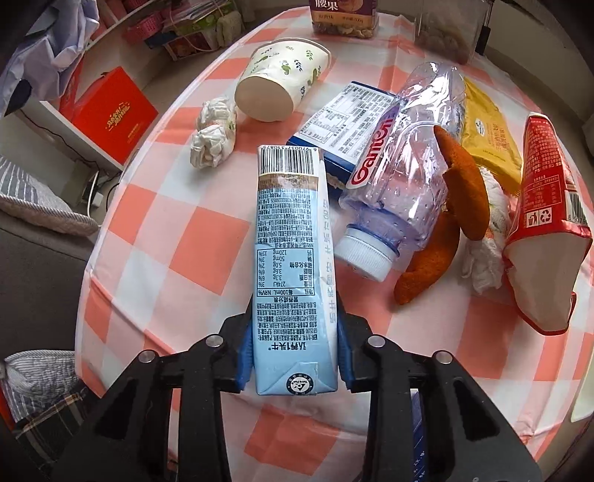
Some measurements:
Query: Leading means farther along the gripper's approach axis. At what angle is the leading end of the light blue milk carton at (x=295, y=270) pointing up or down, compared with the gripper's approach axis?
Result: Up by 60 deg.
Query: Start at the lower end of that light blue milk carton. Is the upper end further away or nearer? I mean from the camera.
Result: Further away.
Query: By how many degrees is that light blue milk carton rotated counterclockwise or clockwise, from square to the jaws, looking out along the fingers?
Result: Counterclockwise by 2 deg.
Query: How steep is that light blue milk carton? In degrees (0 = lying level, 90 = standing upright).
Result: 2 deg.
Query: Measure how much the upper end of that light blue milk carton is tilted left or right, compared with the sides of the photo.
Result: Left by 1 deg.
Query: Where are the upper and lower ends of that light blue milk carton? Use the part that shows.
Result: (x=292, y=144) and (x=298, y=396)
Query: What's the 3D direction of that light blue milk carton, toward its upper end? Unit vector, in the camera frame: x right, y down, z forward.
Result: (-0.02, -0.97, 0.26)
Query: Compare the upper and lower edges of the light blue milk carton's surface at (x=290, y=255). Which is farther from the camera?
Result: Upper.
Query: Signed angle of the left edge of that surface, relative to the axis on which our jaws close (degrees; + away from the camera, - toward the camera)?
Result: -3
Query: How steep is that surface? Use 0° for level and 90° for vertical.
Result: 12 deg.
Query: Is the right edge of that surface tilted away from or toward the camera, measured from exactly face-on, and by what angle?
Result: Away by 2 deg.
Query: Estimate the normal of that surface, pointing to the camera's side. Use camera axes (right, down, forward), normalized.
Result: (0.06, -0.25, -0.97)
